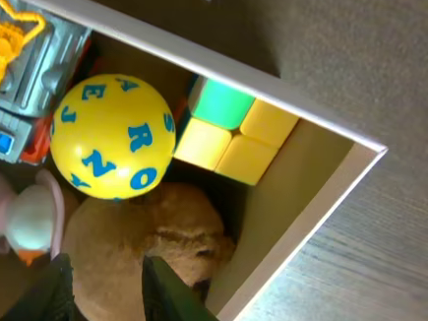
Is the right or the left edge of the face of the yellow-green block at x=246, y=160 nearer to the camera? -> left
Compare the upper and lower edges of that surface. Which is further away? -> lower
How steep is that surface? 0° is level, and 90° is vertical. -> 1 degree
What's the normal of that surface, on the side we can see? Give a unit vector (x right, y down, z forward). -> x=0.16, y=0.45, z=-0.88
